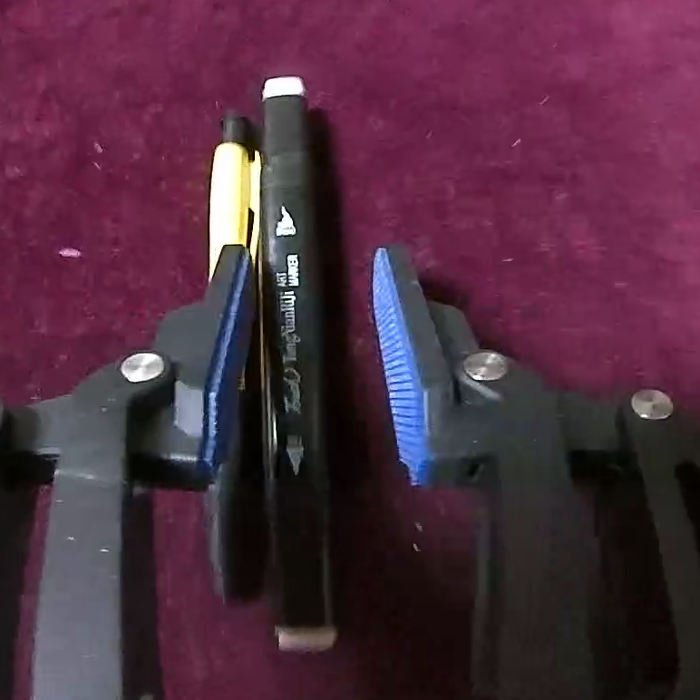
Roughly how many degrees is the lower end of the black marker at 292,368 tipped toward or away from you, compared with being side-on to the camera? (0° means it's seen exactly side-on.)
16° toward
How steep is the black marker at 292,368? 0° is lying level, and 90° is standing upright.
1°
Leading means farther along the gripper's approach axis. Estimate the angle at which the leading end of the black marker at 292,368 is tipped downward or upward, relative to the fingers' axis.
37° up
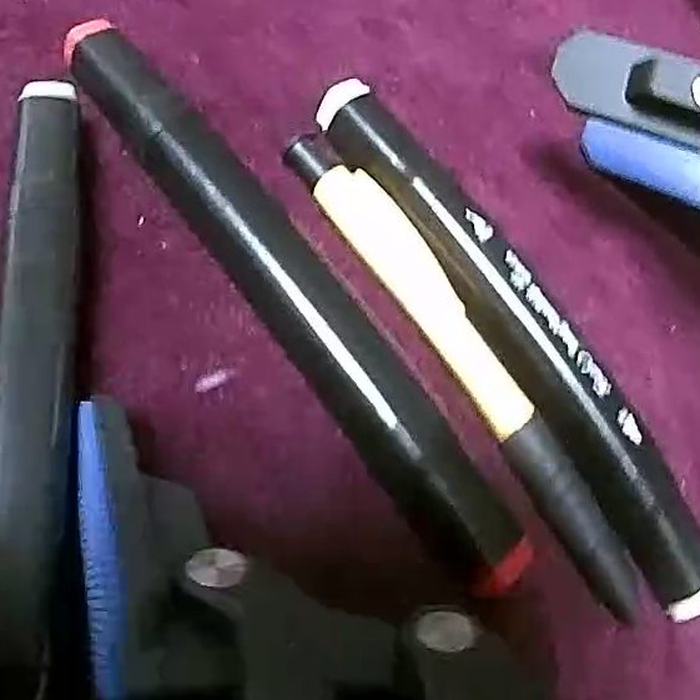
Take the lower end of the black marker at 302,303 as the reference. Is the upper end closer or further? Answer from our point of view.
further
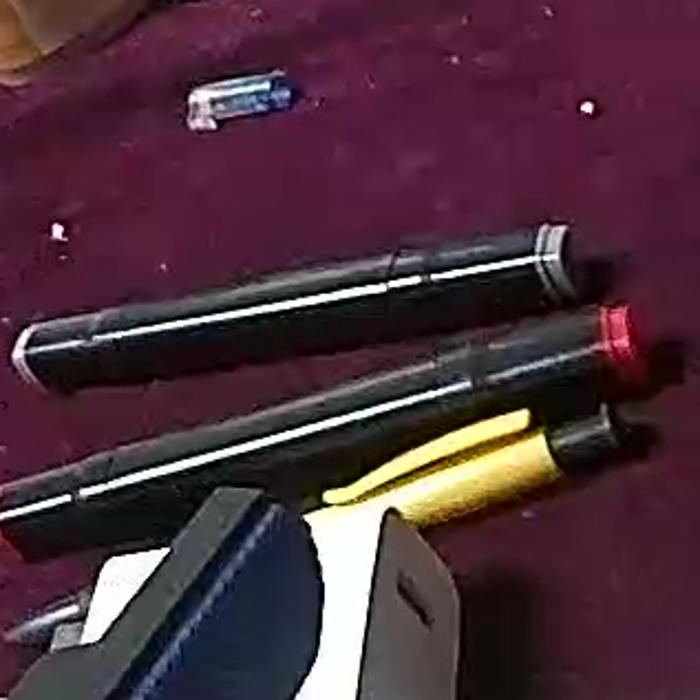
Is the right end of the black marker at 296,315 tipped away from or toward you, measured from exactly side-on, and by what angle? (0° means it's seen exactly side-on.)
35° toward
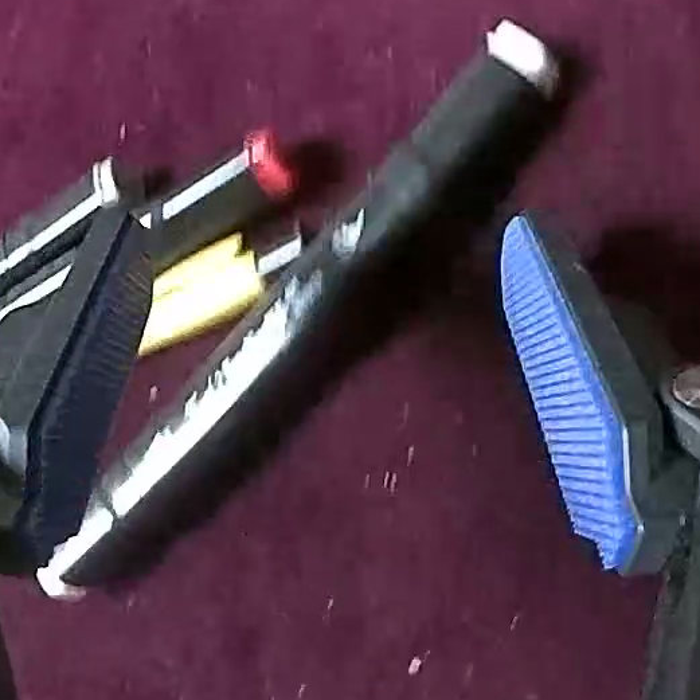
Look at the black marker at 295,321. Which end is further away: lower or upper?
lower
